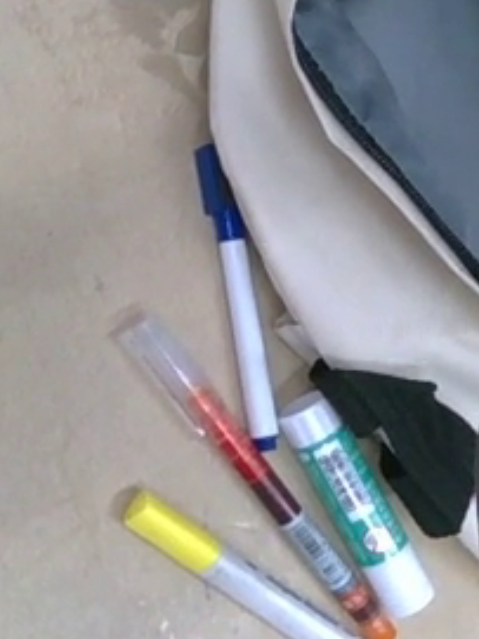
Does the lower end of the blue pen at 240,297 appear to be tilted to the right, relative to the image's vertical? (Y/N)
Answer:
Y
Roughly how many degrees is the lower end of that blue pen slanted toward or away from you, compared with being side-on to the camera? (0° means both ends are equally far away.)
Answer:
Toward me by 4°.
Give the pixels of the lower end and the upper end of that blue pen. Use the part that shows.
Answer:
269,451 and 211,144
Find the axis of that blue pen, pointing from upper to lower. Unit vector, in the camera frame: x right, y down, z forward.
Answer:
[0.19, 0.98, -0.04]
